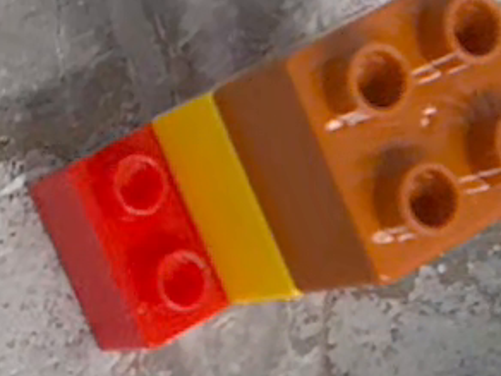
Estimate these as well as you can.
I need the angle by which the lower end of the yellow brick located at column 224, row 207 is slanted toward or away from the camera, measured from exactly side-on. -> away by 2 degrees
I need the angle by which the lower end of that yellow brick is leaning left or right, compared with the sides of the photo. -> right by 24 degrees
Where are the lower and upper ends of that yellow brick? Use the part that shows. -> column 270, row 309 and column 179, row 106
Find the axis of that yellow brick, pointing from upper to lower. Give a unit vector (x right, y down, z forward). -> x=0.42, y=0.90, z=0.03
